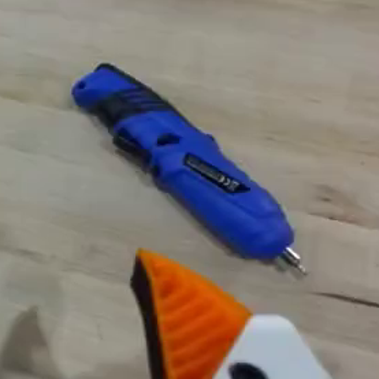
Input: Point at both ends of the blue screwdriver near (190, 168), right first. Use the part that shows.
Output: (302, 275) and (87, 70)
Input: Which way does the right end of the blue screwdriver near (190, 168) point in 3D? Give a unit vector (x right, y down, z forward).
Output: (0.69, 0.71, -0.12)
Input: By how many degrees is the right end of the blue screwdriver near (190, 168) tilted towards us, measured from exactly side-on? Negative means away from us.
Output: 9
